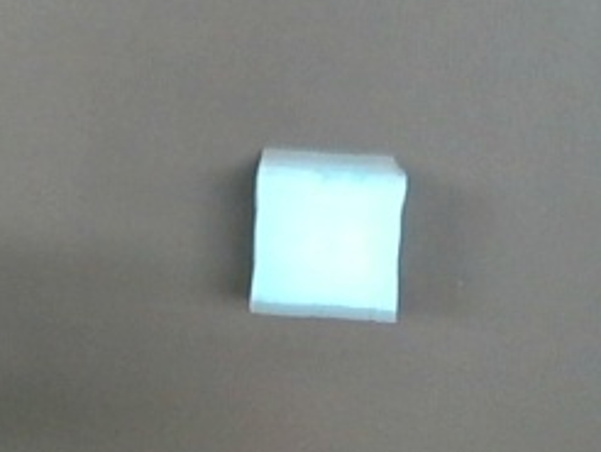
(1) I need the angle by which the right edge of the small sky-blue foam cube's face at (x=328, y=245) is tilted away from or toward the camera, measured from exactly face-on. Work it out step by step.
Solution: Normal (right, down, forward): x=0.03, y=0.14, z=-0.99
Result: Away by 3 degrees
